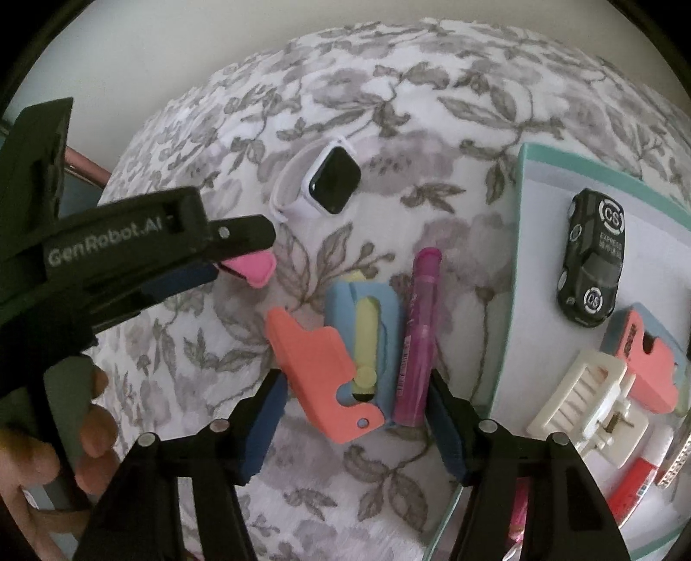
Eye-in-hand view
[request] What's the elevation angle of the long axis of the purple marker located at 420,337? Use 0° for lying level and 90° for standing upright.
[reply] 7 degrees
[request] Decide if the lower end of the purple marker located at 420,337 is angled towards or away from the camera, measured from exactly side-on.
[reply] towards
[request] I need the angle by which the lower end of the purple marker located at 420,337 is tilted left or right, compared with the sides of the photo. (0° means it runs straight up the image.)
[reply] 7 degrees left
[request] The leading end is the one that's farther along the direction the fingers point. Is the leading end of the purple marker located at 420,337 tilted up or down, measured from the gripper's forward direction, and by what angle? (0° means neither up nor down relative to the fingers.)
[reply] 60 degrees up
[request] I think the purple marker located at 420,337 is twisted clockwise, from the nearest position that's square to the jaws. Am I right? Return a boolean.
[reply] true
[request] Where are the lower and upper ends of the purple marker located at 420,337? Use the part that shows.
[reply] 406,426 and 428,247
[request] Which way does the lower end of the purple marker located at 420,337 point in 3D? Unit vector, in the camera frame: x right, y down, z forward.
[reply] x=-0.18, y=0.93, z=-0.34
